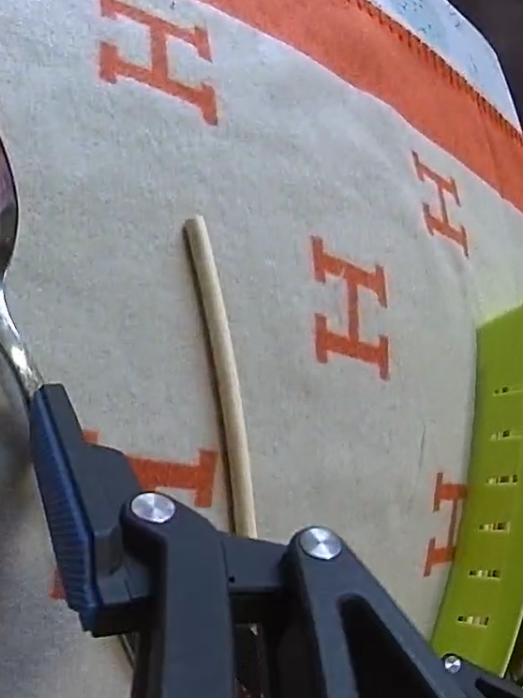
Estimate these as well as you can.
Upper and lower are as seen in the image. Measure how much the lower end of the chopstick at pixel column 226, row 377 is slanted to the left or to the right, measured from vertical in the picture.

to the right by 9 deg

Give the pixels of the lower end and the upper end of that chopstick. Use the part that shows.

column 245, row 540 and column 192, row 215

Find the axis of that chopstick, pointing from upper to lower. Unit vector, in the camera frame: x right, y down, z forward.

[0.21, 0.98, -0.02]

